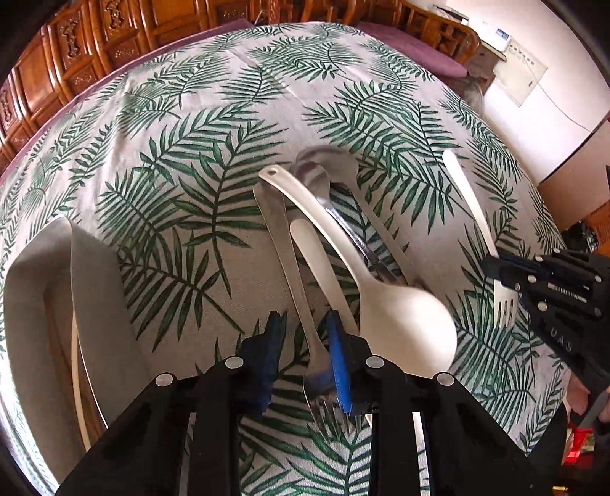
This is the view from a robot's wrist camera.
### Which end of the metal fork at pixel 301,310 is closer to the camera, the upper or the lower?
the lower end

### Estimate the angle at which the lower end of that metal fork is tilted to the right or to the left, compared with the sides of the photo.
15° to the right

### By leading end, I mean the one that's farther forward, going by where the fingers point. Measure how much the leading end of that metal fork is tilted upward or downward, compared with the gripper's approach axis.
56° upward

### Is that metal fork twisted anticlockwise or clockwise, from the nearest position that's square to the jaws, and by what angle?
18° anticlockwise

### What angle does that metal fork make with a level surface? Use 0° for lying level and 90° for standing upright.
1°

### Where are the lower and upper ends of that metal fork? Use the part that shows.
338,437 and 268,180

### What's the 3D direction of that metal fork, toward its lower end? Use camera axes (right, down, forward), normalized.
[0.26, 0.90, -0.34]

